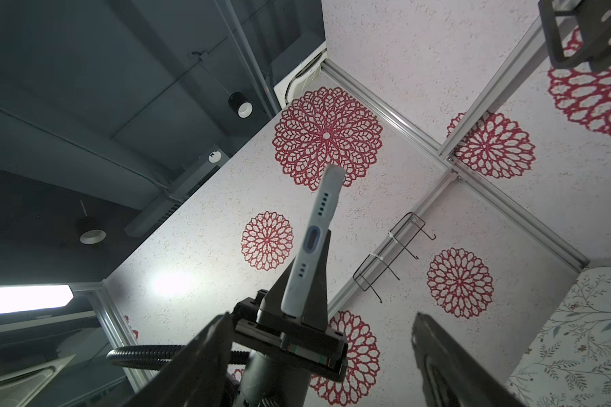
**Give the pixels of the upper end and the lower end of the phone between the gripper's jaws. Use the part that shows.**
<336, 165> and <290, 315>

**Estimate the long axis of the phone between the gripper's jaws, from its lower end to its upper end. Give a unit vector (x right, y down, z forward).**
[0.31, -0.95, -0.01]

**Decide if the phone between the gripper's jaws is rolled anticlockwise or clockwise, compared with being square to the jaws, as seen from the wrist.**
clockwise

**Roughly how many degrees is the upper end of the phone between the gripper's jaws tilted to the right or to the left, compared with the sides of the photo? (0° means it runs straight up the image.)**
to the right by 17°

